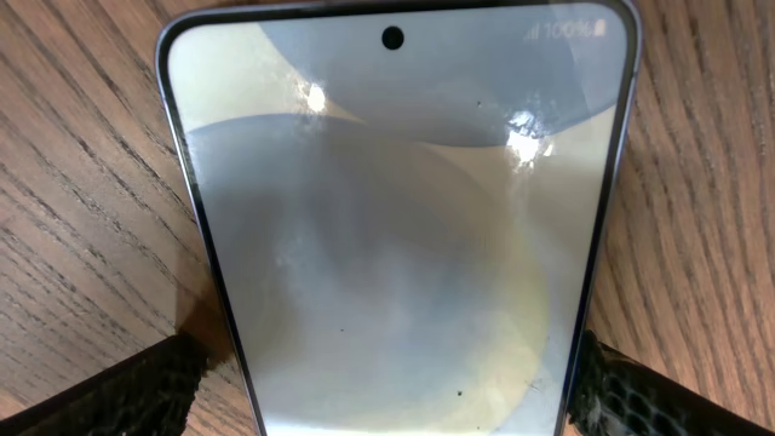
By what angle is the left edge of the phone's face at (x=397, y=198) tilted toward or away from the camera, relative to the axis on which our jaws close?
0 degrees

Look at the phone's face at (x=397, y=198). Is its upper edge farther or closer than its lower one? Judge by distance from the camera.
closer

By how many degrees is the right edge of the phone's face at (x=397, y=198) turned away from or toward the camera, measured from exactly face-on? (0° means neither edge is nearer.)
1 degree away

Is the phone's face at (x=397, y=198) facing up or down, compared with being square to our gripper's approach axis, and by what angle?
2 degrees up

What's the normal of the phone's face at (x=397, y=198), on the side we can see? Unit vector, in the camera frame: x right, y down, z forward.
(-0.01, 0.41, -0.91)

